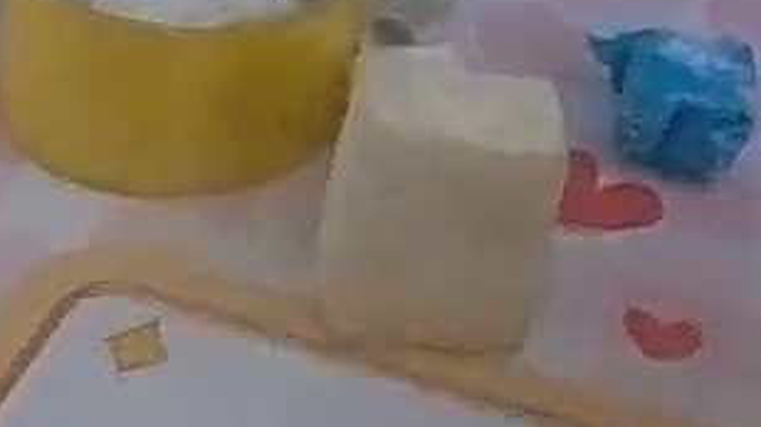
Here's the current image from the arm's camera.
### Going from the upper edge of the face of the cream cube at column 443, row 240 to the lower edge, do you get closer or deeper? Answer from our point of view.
Deeper.

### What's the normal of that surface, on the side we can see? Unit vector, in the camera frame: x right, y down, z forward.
(0.01, 0.57, -0.82)

